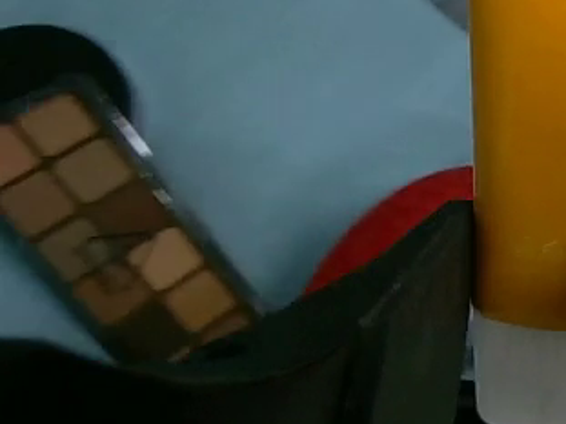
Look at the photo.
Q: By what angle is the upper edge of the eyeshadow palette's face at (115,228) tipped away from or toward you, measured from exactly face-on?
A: toward by 4 degrees
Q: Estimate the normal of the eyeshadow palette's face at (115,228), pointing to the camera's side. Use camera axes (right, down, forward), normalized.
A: x=0.05, y=0.05, z=-1.00
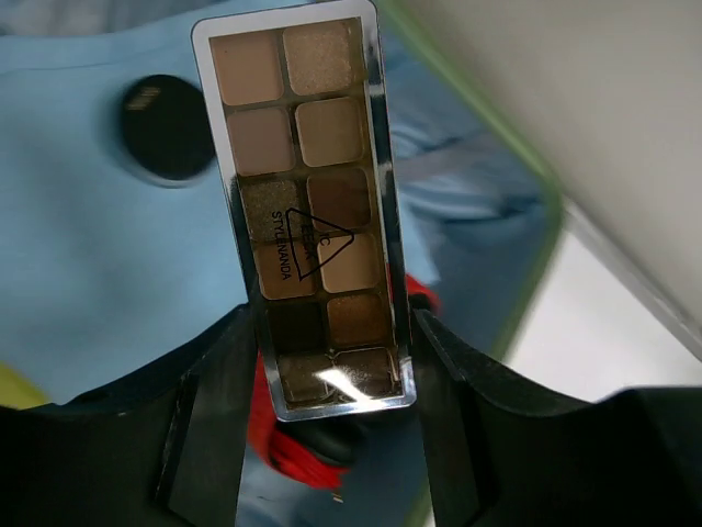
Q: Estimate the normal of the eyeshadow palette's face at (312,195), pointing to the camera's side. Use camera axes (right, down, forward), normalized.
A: x=0.02, y=0.27, z=-0.96
